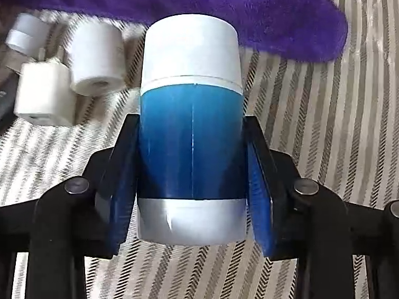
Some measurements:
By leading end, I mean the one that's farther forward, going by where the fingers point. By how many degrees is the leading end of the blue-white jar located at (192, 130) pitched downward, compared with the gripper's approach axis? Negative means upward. -50
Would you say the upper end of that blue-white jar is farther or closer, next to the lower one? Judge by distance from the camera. farther
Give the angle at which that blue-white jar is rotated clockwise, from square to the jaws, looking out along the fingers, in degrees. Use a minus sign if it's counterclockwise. 2
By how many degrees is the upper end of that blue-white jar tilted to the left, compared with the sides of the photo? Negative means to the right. -2
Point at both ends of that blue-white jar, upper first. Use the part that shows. (195, 14) and (189, 244)
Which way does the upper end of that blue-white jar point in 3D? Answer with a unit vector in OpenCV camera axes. [0.02, -0.99, 0.10]
